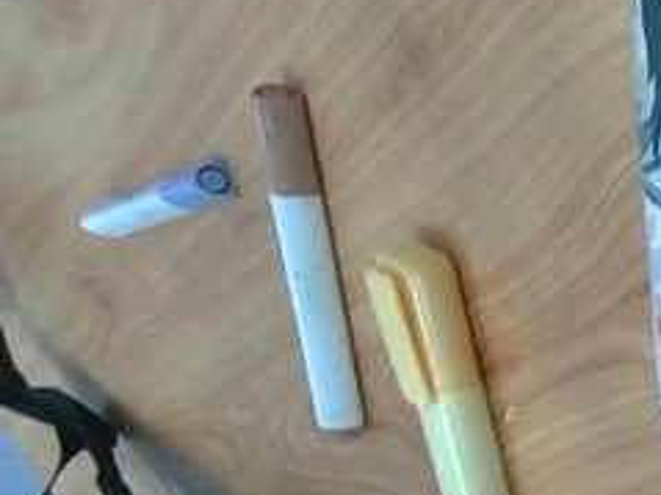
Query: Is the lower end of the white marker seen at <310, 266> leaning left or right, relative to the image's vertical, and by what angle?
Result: Right by 11°.
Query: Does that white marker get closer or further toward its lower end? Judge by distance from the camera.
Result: Further.
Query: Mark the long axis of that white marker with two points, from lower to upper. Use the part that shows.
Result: <342, 434> and <277, 87>
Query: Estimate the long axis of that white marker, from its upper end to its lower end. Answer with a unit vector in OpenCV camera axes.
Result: x=0.08, y=0.87, z=0.49
